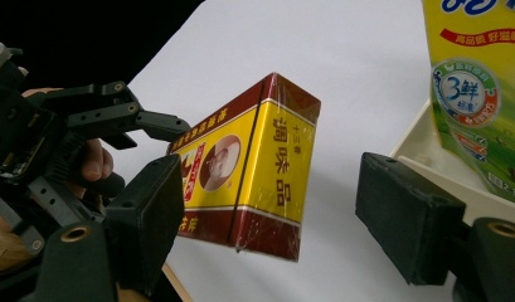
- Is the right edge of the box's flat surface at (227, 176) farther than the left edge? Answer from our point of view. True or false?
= False.
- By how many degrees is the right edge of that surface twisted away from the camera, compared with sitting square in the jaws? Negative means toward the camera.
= -54
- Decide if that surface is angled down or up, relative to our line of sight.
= Up.
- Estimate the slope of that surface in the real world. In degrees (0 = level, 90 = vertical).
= 26°.
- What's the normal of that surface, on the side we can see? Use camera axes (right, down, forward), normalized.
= x=-0.79, y=-0.34, z=-0.51
